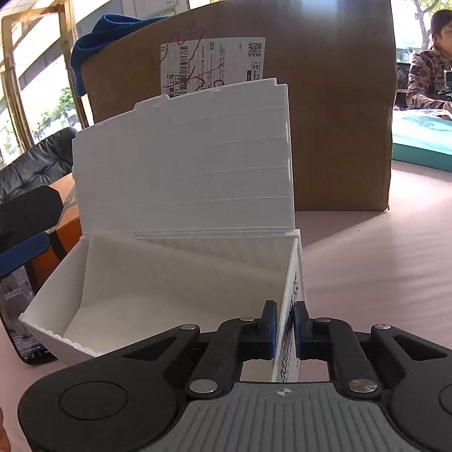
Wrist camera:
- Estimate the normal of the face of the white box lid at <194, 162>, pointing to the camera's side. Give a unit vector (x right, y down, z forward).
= x=-0.38, y=0.26, z=-0.89
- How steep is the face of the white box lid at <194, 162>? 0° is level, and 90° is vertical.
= 68°
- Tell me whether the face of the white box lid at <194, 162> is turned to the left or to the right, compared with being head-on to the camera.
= to the left
